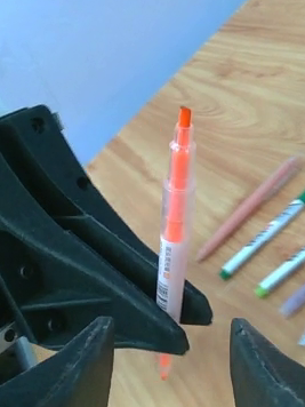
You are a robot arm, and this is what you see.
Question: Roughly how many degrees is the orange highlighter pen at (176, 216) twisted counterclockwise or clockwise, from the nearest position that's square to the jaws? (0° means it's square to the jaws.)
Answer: CW by 4°.

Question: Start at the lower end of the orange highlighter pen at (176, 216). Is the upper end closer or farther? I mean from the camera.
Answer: Closer.

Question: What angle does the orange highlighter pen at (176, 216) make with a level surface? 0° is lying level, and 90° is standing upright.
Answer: 51°.

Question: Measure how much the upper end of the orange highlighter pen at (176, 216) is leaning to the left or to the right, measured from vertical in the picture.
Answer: Right by 6°.

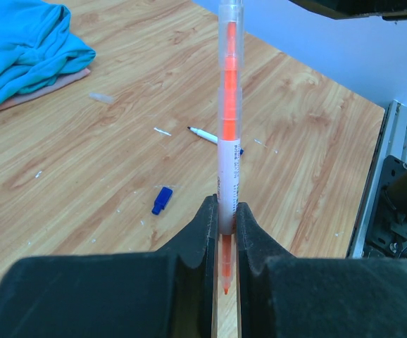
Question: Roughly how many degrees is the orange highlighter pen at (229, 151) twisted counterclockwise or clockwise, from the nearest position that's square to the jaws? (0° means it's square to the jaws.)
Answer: 0°.

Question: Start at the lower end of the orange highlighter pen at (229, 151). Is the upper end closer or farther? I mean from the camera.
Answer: Closer.

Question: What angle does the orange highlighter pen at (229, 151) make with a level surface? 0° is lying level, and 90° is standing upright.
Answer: 56°.

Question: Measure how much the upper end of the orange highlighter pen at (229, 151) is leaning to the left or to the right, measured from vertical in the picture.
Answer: Right by 1°.

